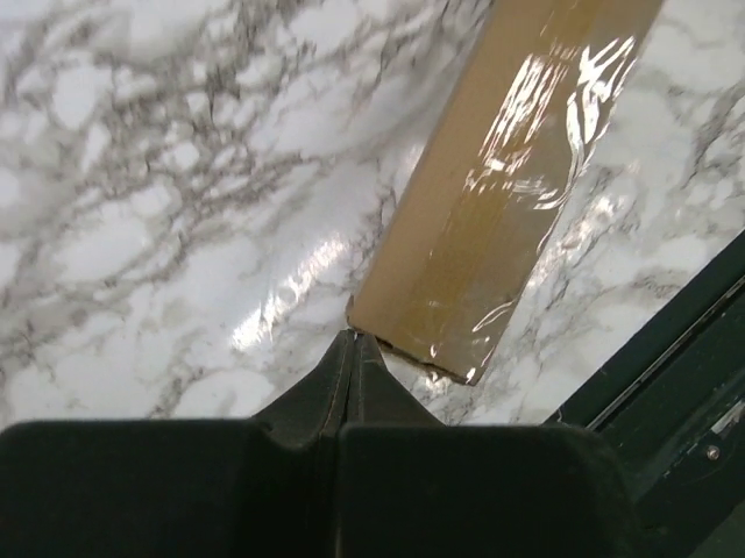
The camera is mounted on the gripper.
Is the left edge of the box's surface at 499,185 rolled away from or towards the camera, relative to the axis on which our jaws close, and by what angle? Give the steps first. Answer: Normal (right, down, forward): [0.02, 0.02, -1.00]
Line between the fingertips: [1.00, 0.00, -0.01]
Result: Towards by 2 degrees.
